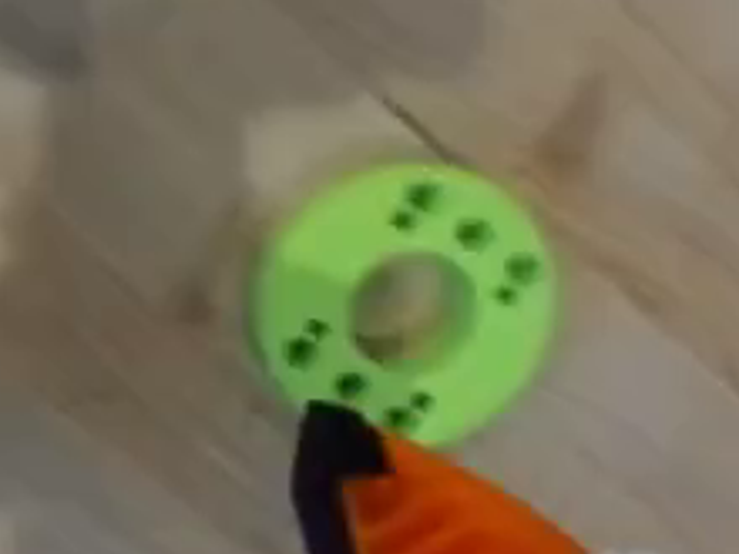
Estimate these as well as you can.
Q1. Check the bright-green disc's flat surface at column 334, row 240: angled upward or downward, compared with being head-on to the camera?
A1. Downward

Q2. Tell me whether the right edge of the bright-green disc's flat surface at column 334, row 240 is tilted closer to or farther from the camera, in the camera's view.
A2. Farther from the camera

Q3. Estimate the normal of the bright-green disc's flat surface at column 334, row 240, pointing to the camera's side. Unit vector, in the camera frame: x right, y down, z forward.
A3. (0.27, 0.17, -0.95)

